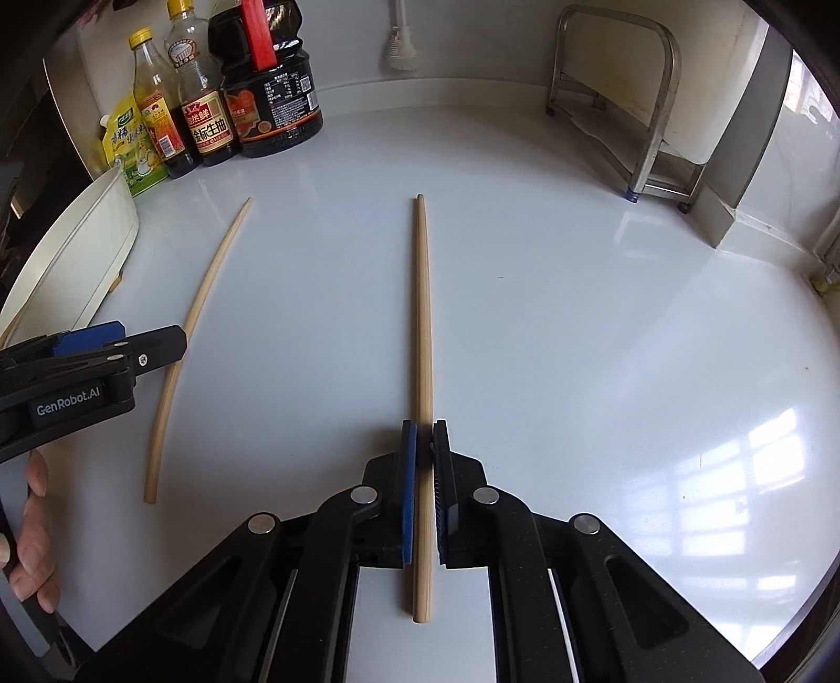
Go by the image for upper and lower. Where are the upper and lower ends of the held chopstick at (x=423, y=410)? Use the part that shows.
(x=421, y=195) and (x=425, y=623)
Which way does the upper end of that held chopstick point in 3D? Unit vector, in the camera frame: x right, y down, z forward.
(-0.01, -0.86, 0.51)
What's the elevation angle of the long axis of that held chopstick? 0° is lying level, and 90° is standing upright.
0°
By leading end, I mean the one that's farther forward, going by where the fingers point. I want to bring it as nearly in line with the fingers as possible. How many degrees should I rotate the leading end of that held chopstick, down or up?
turn it down by 47°
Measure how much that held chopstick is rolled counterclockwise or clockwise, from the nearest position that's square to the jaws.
counterclockwise by 1°
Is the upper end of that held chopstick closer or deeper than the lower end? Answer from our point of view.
deeper
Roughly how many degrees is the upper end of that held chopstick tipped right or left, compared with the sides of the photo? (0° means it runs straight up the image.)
left by 1°
